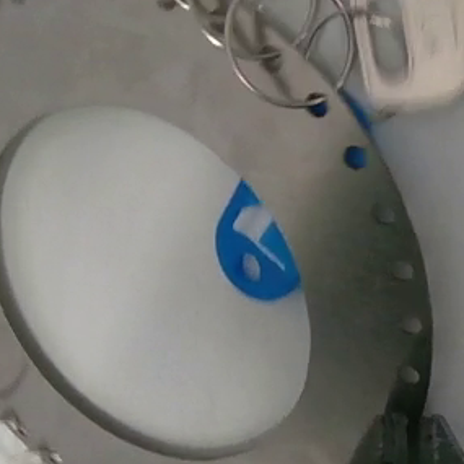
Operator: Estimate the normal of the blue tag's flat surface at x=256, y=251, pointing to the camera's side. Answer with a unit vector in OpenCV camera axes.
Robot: x=-0.55, y=0.24, z=-0.80
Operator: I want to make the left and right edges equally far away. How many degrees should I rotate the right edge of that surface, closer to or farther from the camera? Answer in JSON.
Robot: {"turn": "farther", "degrees": 32}
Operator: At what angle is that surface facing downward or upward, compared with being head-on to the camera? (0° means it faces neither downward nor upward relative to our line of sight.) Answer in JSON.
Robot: {"direction": "down", "degrees": 18}
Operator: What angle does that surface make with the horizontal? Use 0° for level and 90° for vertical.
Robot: 2°
